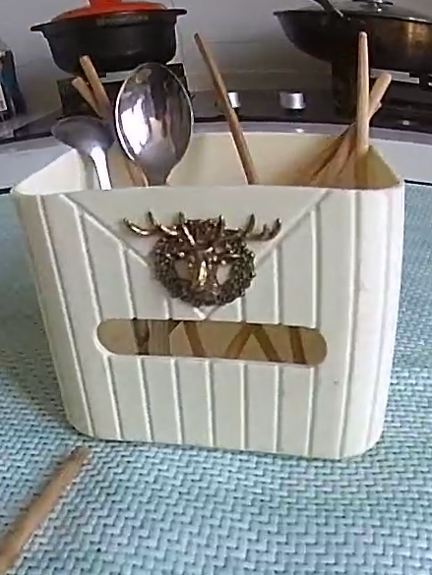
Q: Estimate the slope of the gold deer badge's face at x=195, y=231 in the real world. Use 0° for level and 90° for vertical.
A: 89 deg
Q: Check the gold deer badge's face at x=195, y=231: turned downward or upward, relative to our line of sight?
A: Down
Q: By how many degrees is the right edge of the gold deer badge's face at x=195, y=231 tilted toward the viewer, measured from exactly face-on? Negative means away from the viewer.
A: 7
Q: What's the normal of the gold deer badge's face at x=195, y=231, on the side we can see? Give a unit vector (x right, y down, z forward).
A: (-0.10, 0.39, -0.91)
